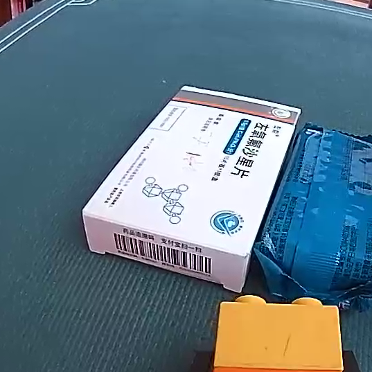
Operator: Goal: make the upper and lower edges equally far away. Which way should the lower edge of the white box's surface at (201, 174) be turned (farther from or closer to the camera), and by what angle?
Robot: Turn it farther from the camera by 50 degrees.
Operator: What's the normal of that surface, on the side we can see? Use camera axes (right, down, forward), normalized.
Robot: x=-0.01, y=-0.75, z=-0.66
